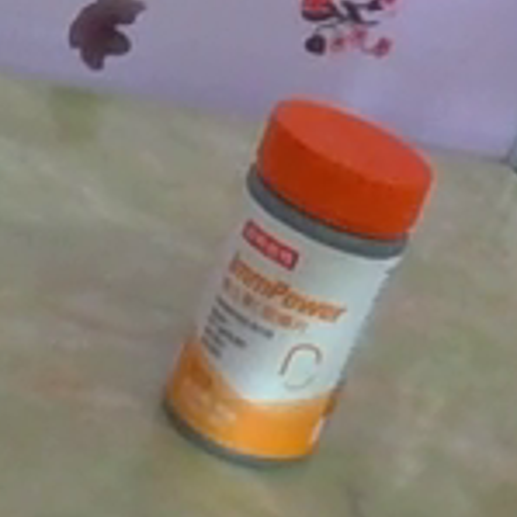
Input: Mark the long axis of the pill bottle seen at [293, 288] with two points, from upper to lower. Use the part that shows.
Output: [360, 118] and [227, 456]
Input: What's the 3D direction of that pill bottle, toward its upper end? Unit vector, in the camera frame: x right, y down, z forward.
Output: x=0.34, y=-0.87, z=-0.36
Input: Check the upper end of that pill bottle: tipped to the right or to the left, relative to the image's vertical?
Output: Right.
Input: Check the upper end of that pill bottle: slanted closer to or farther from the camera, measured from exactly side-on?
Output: Closer.
